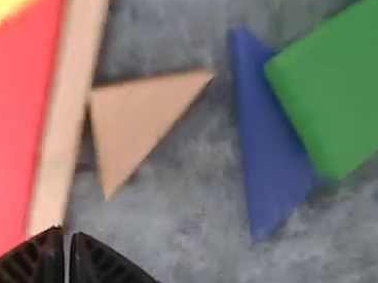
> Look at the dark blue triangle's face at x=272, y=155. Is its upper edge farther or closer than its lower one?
closer
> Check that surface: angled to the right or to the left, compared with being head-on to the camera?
to the right
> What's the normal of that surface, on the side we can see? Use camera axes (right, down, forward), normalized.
x=0.15, y=0.28, z=-0.95
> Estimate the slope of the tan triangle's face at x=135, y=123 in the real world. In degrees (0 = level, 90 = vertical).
0°
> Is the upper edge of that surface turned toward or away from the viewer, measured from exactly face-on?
toward the viewer
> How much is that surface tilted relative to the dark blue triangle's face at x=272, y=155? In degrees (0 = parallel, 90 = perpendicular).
2°
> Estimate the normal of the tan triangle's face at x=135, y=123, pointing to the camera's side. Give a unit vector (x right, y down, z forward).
x=0.18, y=0.28, z=-0.94
